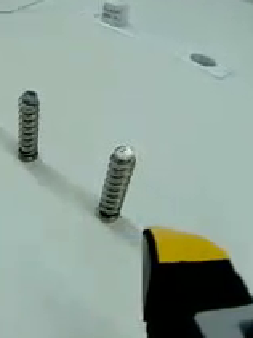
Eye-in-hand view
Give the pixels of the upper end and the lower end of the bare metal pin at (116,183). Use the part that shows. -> (126,146) and (105,221)
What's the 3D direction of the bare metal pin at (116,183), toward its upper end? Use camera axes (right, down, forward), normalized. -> (0.20, -0.72, -0.66)
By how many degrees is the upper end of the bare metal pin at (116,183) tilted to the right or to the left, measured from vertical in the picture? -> 16° to the right
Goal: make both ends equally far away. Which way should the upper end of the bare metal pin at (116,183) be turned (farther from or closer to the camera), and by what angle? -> Turn it 45° farther from the camera
